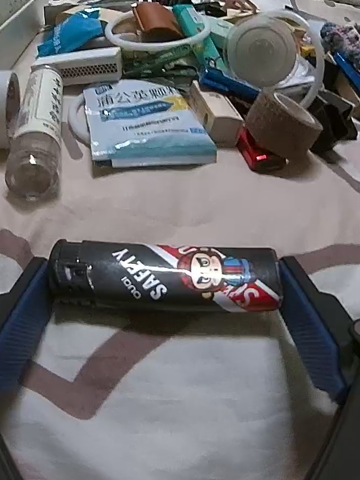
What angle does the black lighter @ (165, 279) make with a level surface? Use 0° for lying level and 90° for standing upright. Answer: 5°
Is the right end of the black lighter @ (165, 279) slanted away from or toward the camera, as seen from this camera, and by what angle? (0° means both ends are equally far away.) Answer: 0°
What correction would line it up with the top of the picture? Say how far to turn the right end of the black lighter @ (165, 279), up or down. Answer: Turn it 3° up
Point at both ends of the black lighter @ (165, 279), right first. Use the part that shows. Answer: (283, 280) and (46, 269)
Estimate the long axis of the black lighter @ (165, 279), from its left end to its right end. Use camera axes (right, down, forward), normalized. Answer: (1.00, 0.04, 0.04)
